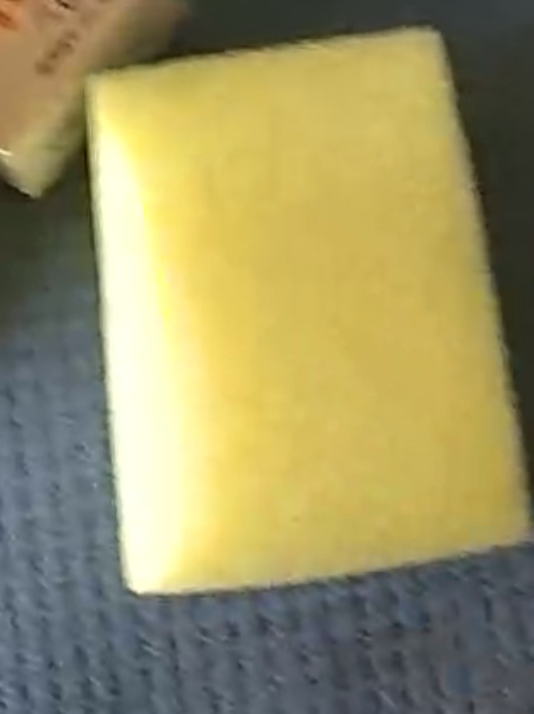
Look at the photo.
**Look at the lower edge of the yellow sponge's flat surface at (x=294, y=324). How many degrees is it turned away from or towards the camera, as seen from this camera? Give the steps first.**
Normal (right, down, forward): [-0.04, -0.17, -0.98]
Result: towards by 12°

